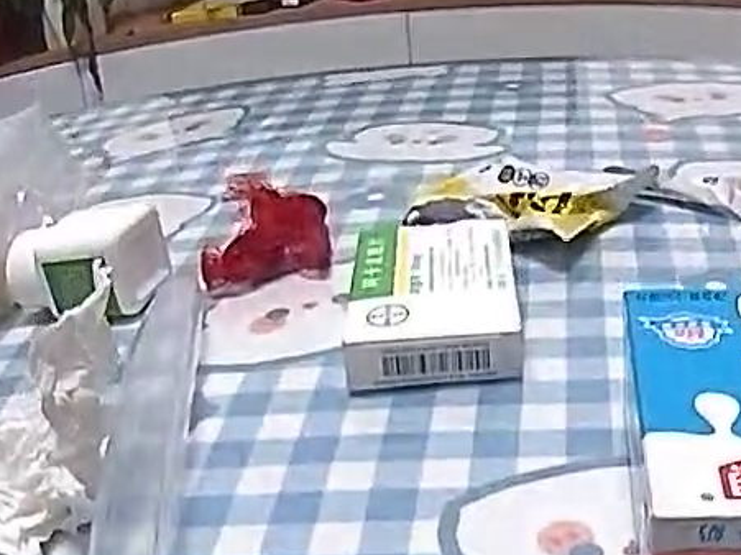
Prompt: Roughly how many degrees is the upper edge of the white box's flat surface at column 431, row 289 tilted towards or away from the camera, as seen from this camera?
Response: 61° away from the camera

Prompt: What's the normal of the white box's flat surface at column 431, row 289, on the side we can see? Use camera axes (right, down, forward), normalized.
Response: x=-0.12, y=-0.88, z=-0.46

